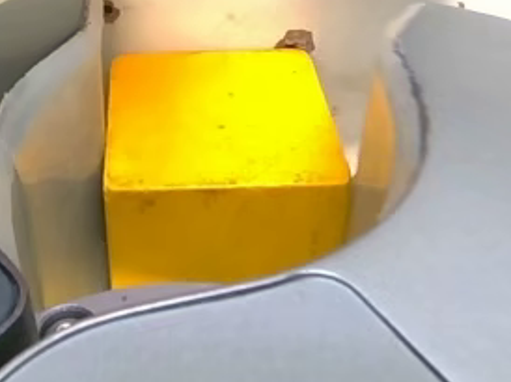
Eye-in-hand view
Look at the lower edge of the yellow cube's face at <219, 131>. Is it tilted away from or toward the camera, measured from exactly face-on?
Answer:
toward
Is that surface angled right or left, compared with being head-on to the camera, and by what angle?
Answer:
right by 5 degrees
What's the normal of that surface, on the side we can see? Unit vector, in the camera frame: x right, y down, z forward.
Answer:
[0.09, -0.66, -0.74]
